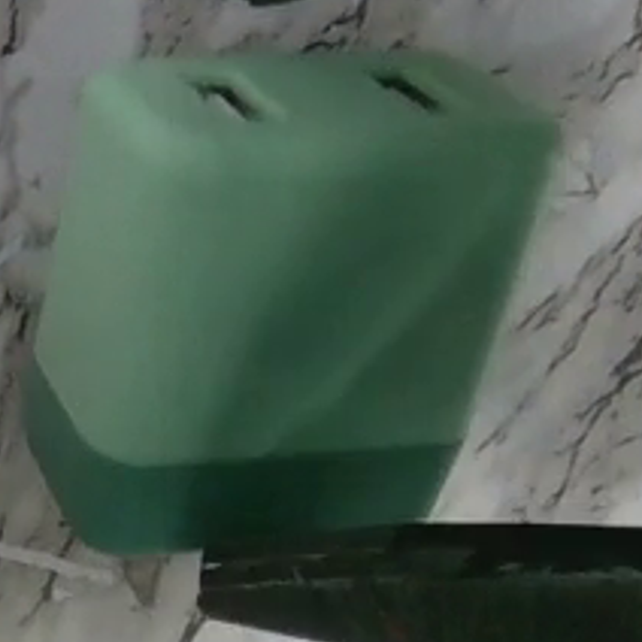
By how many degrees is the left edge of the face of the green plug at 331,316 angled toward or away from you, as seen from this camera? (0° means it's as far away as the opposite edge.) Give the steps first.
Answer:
Normal (right, down, forward): x=0.47, y=0.35, z=-0.81
Result: Toward me by 31°.
